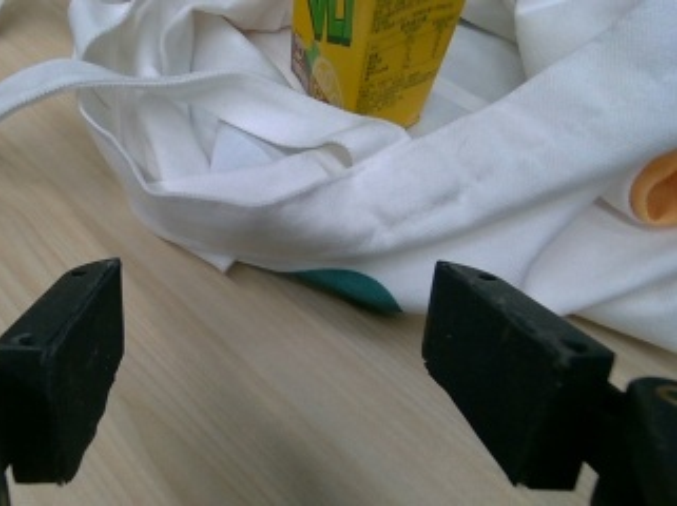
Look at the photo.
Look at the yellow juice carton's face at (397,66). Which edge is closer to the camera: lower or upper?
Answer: The upper edge
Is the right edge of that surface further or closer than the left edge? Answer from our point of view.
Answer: Further
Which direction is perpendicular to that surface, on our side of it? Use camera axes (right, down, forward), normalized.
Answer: [0.48, 0.78, -0.40]
